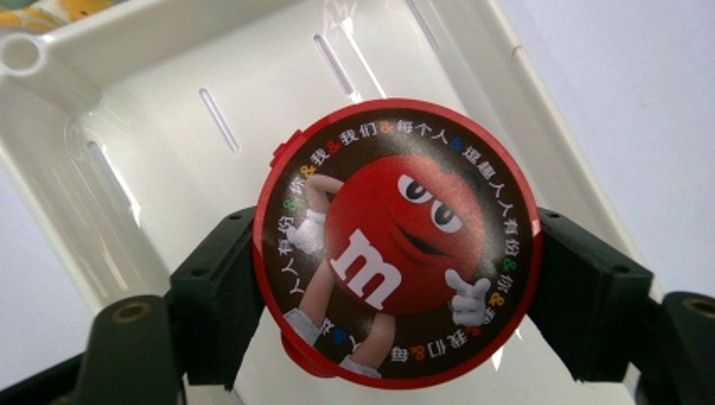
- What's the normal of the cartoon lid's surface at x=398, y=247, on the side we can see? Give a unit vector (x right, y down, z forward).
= [0.00, -0.03, -1.00]
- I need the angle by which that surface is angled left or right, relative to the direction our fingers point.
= 0°
